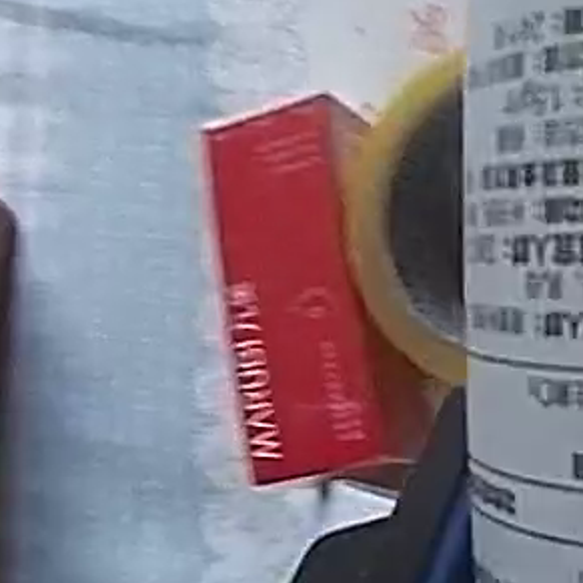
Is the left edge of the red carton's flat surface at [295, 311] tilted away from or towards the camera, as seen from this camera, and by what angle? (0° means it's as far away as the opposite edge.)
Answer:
Away by 28 deg
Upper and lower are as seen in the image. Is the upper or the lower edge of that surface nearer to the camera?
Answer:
Lower
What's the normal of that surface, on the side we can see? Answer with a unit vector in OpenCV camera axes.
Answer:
[-0.47, -0.16, -0.87]
